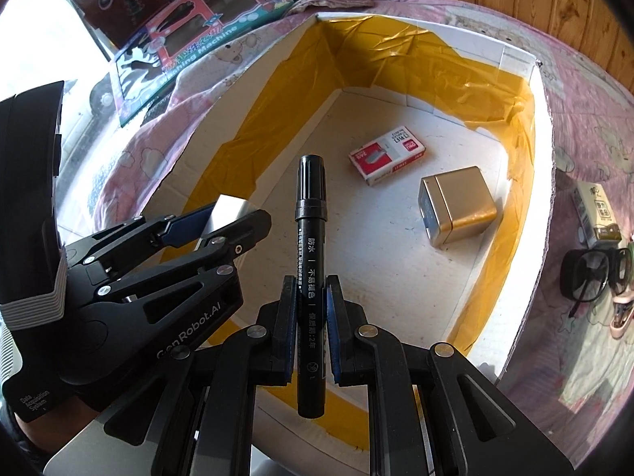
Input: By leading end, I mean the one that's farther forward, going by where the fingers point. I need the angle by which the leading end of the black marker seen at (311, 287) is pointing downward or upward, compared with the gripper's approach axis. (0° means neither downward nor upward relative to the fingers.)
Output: 60° up
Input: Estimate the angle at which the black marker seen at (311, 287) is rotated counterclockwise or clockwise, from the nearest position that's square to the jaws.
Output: 0°
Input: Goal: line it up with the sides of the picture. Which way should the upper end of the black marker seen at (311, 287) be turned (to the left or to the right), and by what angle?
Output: 0°
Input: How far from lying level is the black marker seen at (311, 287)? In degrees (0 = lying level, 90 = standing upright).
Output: 7°
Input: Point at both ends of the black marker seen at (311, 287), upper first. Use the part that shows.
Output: (310, 155) and (311, 418)
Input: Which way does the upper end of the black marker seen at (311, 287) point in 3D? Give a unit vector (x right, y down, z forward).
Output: [-0.01, -0.98, 0.18]
